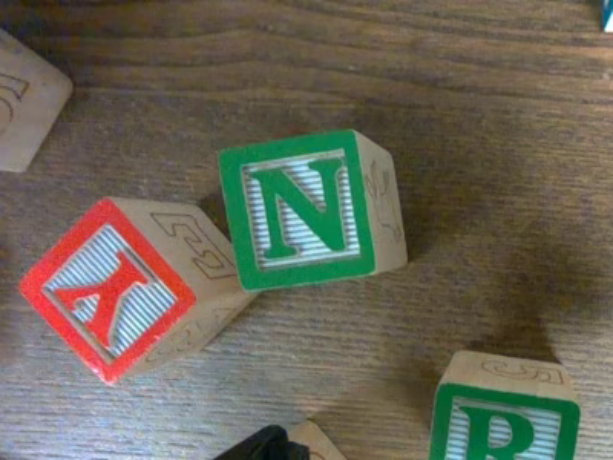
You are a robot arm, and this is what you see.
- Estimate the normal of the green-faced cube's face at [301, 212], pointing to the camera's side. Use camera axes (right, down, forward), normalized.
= (-0.38, 0.00, -0.92)
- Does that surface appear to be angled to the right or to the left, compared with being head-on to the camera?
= Left
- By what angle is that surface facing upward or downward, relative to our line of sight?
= 2 degrees up
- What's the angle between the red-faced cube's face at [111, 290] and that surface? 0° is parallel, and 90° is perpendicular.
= 1 degree
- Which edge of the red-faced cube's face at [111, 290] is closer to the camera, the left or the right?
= Right
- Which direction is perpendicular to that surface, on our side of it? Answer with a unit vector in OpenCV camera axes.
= (-0.39, 0.01, -0.92)
